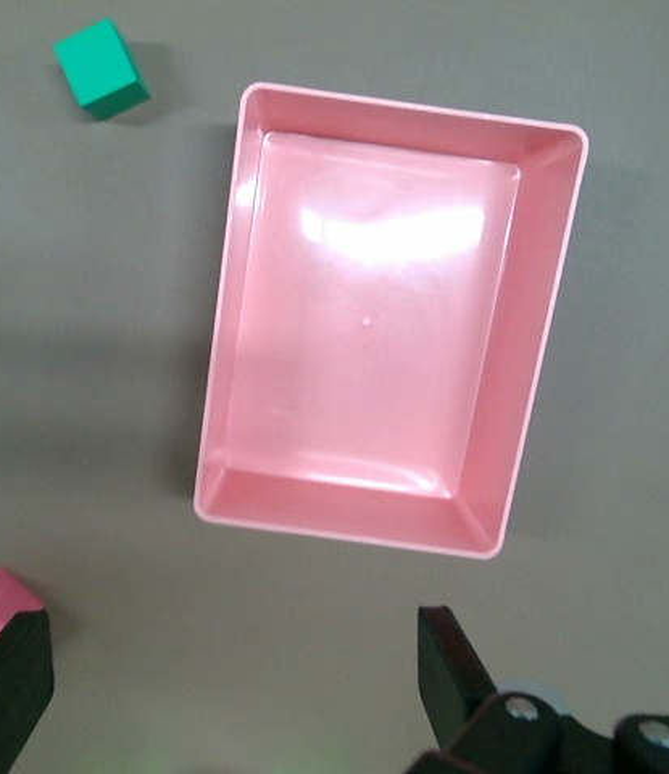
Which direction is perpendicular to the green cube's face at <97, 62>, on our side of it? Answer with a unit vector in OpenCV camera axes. (0.05, 0.22, -0.97)
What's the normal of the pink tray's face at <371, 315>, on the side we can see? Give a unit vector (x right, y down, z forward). (0.06, 0.19, -0.98)
